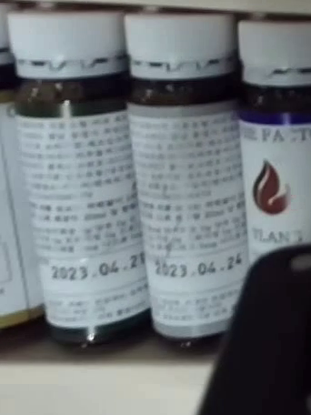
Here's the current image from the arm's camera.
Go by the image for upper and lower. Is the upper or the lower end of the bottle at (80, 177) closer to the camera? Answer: Upper
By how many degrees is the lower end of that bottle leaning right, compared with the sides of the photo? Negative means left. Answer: 6
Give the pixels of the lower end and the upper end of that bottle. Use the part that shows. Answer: (96, 344) and (63, 11)
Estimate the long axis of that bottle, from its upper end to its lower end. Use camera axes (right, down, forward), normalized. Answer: (0.10, 0.95, 0.29)
